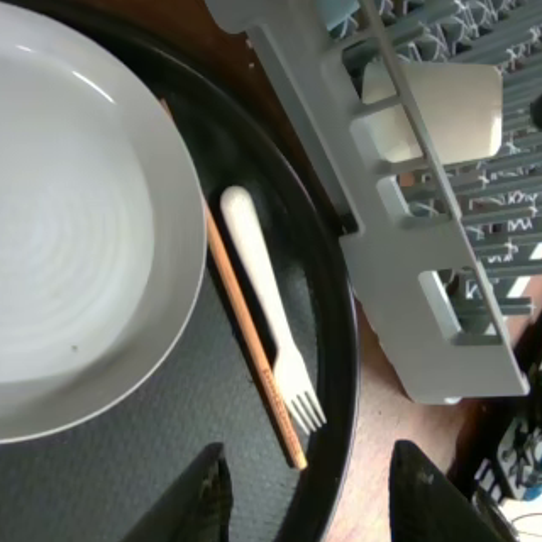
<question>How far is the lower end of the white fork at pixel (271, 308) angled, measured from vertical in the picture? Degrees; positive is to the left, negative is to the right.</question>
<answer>-18</answer>
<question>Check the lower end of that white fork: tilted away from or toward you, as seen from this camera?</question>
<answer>away</answer>
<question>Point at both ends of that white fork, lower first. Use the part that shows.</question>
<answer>(311, 431) and (232, 186)</answer>
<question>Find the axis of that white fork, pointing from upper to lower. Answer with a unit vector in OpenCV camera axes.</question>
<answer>[0.30, 0.94, 0.17]</answer>
